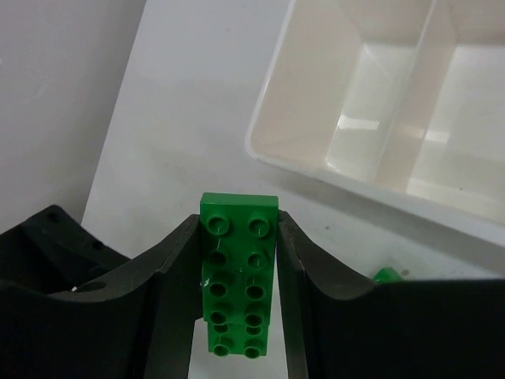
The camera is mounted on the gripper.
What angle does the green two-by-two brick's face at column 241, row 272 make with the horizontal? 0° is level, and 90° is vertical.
48 degrees
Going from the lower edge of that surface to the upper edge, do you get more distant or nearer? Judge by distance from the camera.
nearer
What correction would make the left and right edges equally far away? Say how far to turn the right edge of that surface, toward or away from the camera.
turn it 4 degrees away from the camera
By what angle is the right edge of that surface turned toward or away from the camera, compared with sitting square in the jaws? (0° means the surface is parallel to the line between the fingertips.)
2 degrees toward the camera
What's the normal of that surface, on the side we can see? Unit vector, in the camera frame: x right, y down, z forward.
(-0.03, 0.37, -0.93)
